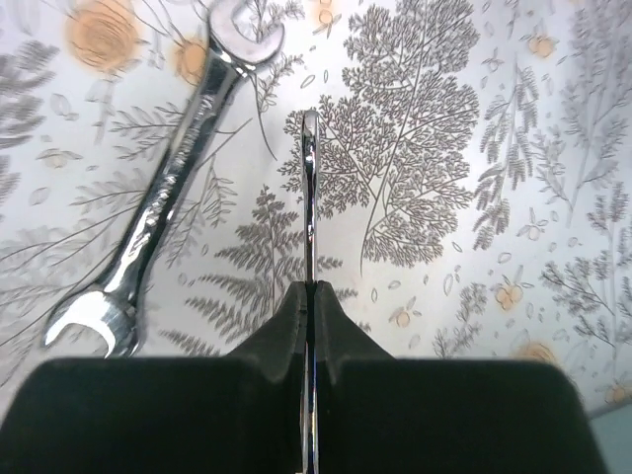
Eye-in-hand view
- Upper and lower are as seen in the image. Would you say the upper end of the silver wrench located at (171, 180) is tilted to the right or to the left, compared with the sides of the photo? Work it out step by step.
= Ends: upper (257, 7); lower (85, 358)
Result: right
